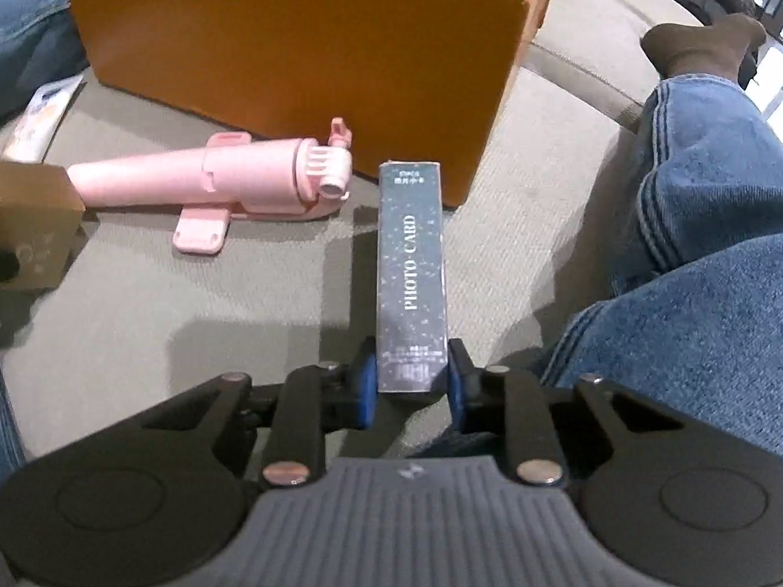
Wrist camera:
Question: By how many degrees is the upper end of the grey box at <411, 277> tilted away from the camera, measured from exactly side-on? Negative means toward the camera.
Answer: 22

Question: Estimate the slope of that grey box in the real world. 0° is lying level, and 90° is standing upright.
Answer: 4°

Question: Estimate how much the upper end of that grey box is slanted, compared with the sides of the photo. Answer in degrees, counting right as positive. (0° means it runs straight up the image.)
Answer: -2

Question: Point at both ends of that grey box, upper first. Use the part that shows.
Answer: <407, 162> and <414, 393>

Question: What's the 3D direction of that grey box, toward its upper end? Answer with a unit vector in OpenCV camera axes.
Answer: (-0.01, -0.95, 0.32)

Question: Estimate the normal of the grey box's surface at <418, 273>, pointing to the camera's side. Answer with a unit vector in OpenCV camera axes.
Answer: (-0.07, -0.31, -0.95)

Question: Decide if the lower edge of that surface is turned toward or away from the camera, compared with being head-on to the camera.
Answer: toward

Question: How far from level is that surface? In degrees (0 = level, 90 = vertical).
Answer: 7°

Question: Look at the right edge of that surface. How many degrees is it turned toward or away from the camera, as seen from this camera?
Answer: 0°

